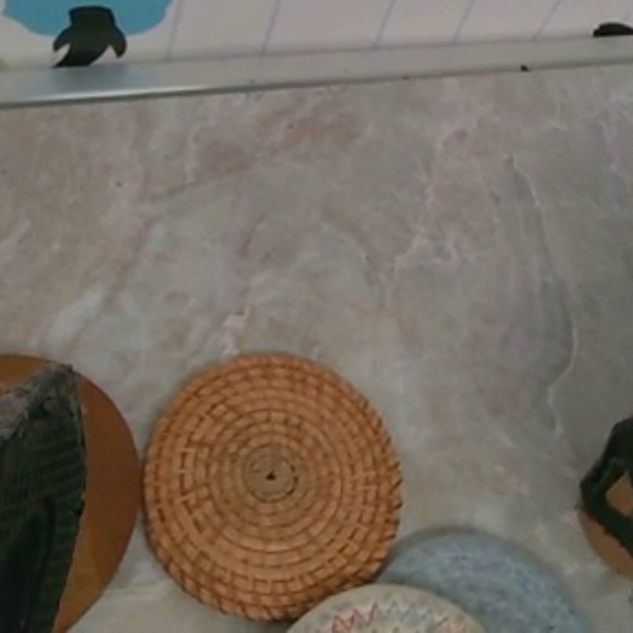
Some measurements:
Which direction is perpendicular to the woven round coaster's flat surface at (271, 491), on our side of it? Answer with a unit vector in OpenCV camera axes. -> [0.20, -0.49, -0.85]
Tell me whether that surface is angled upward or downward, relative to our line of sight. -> up
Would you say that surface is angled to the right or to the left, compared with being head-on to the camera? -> right
